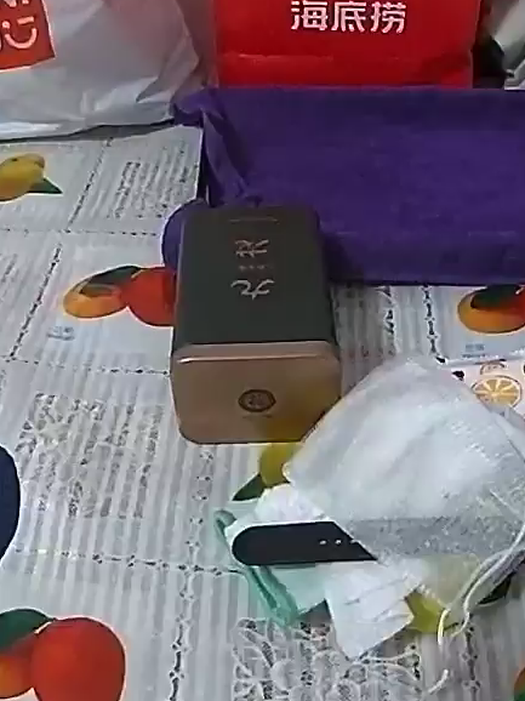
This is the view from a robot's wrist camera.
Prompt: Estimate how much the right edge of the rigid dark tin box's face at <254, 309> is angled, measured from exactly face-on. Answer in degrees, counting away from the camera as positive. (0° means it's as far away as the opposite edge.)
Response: -3

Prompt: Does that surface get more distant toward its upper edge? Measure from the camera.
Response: Yes

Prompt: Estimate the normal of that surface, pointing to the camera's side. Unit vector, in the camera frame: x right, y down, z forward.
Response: x=-0.03, y=-0.69, z=-0.73

